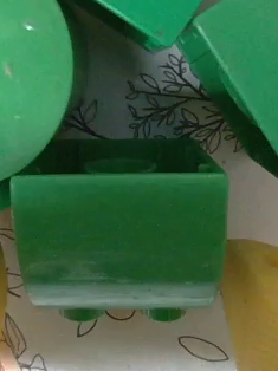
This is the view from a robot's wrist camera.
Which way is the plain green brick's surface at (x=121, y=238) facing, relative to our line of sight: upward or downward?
down

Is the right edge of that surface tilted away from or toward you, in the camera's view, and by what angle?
away by 1 degree

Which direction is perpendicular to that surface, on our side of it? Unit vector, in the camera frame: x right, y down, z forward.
[0.04, 0.50, -0.86]

